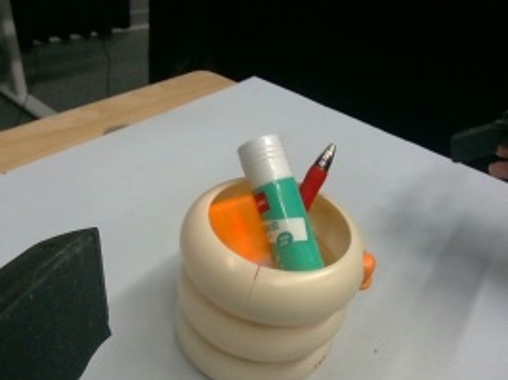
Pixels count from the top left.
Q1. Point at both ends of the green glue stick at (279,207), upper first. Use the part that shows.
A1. (256,138) and (302,274)

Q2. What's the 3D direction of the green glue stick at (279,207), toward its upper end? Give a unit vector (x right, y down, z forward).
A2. (-0.31, -0.94, 0.15)

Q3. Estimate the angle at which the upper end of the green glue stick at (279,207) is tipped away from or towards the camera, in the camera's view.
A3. 6 degrees away.

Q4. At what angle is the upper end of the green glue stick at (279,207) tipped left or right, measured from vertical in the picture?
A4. 18 degrees left.

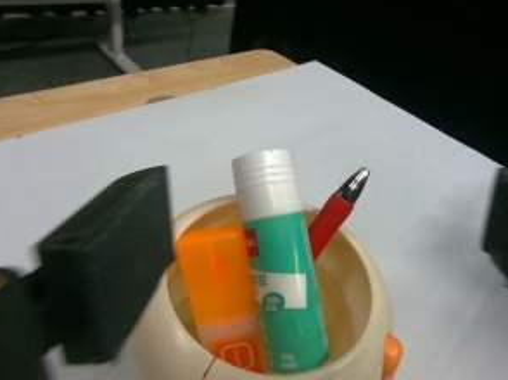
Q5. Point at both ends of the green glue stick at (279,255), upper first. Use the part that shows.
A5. (262,151) and (299,372)

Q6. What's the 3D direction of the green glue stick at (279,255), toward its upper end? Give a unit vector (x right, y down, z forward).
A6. (-0.16, -0.98, 0.11)

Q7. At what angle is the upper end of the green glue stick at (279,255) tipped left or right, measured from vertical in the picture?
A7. 10 degrees left.

